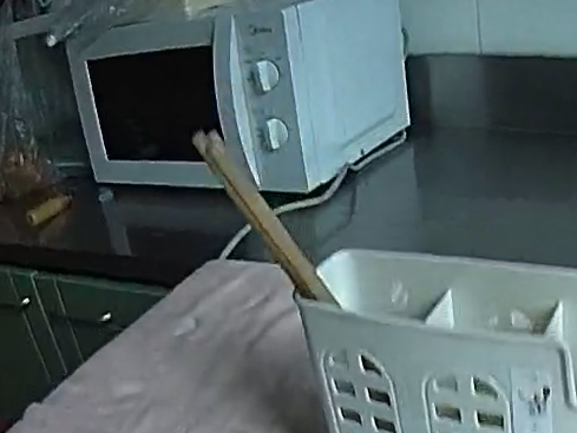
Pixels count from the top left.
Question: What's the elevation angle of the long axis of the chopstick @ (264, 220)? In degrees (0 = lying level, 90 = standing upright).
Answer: 58°

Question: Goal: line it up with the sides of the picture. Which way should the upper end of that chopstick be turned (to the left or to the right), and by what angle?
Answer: Turn it right by 36°

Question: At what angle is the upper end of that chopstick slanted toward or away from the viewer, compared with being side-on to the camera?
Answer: Away by 1°

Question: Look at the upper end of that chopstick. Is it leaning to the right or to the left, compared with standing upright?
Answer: Left

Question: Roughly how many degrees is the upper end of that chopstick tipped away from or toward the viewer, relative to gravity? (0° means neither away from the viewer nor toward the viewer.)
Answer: Away by 22°

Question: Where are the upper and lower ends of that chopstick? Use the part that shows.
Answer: (200, 130) and (330, 309)

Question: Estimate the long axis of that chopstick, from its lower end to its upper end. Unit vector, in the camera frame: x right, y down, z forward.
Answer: [-0.60, -0.80, -0.01]

